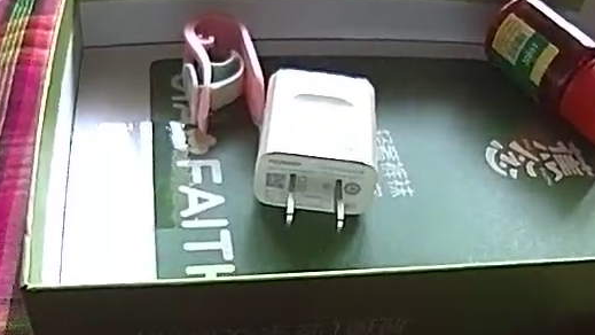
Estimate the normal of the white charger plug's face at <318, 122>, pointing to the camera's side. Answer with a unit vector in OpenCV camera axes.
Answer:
[0.11, -0.73, -0.68]
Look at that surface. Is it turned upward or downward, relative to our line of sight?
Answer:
Up
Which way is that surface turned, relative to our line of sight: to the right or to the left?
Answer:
Right
